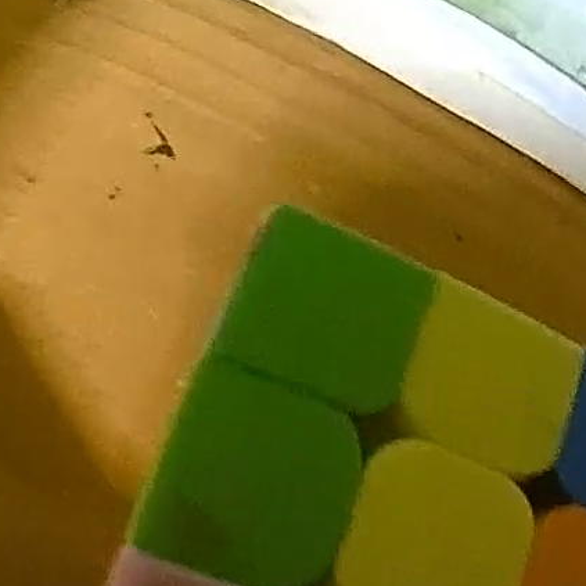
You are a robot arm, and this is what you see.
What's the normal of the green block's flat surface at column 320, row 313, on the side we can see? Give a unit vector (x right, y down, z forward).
(0.26, -0.38, -0.89)

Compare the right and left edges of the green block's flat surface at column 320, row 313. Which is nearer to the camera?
The left edge

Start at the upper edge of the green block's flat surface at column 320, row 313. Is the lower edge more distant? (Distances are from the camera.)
No

